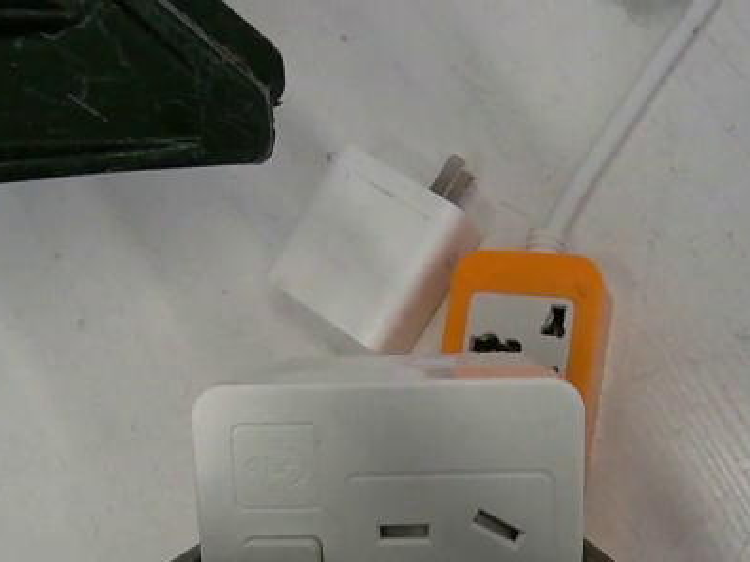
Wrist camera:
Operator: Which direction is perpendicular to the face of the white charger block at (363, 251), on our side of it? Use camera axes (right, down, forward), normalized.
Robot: [-0.36, -0.26, -0.89]
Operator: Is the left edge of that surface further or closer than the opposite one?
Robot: Further
